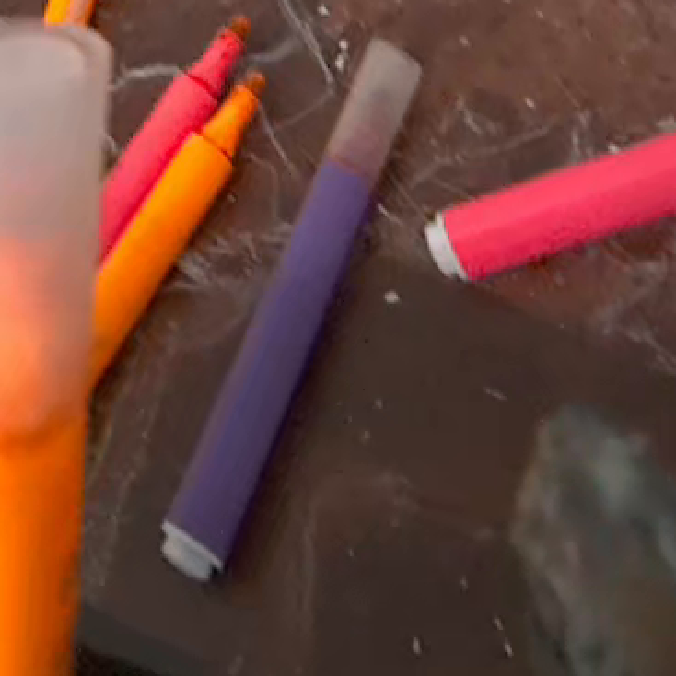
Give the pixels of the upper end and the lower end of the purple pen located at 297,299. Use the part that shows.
400,50 and 183,573
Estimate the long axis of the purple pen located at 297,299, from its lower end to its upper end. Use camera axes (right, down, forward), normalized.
(0.43, -0.88, 0.21)
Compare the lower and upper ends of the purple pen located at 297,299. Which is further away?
The upper end
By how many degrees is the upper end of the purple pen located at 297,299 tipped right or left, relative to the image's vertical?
Right by 23 degrees
